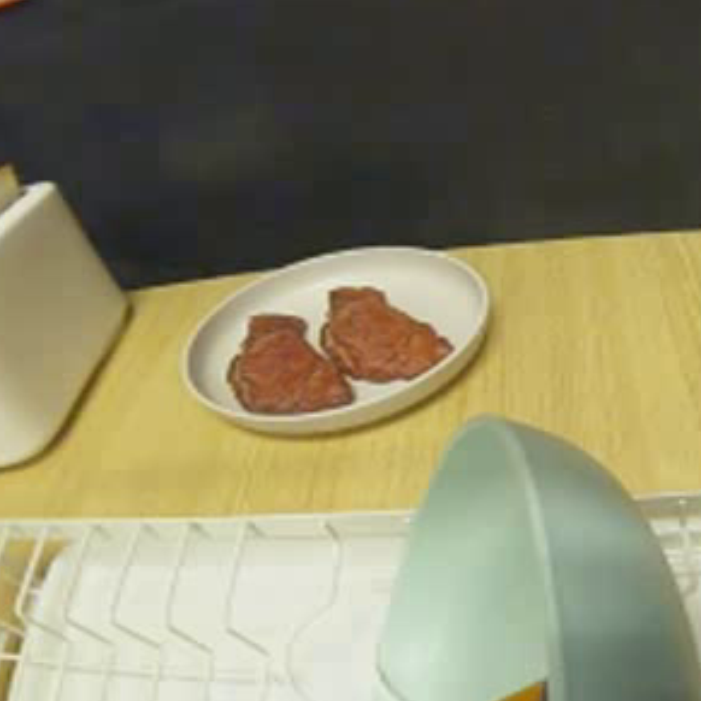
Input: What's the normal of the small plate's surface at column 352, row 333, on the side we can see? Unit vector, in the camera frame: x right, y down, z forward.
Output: (-0.28, -0.73, -0.62)
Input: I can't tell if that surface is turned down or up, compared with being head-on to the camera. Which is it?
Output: Up.
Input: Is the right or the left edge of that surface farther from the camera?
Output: The left edge.
